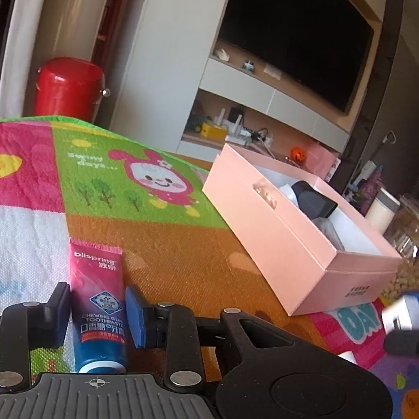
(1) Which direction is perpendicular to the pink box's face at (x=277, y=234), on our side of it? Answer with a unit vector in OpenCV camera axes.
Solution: x=-0.80, y=-0.15, z=-0.57
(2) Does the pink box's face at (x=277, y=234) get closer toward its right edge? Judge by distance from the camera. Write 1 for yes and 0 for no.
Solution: 1
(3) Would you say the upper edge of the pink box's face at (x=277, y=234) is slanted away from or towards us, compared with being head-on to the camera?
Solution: away from us
